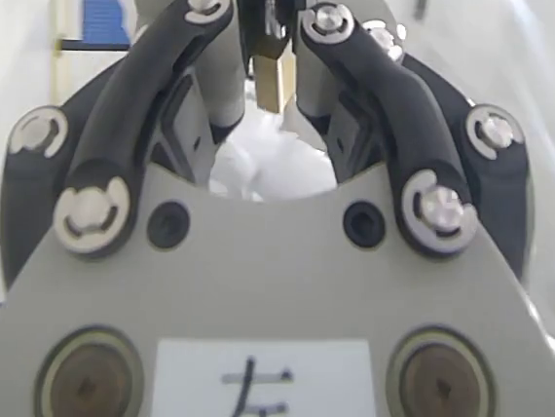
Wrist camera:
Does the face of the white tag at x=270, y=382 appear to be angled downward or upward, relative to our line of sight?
up

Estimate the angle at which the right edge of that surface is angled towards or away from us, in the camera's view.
0 degrees

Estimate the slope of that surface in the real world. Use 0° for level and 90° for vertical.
79 degrees

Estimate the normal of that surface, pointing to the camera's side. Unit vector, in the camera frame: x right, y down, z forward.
x=0.01, y=-0.39, z=-0.92

